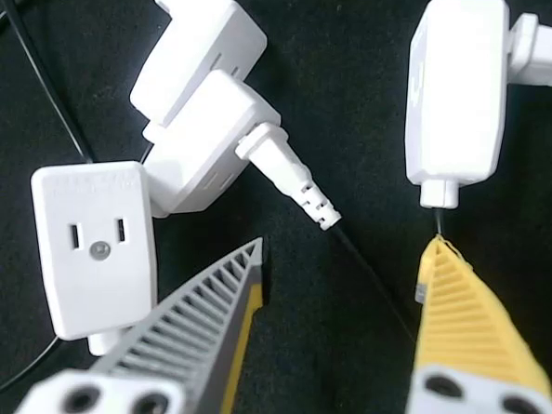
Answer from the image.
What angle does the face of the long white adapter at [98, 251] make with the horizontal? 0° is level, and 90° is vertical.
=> 42 degrees
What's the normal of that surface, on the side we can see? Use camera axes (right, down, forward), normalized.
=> (0.37, 0.02, -0.93)
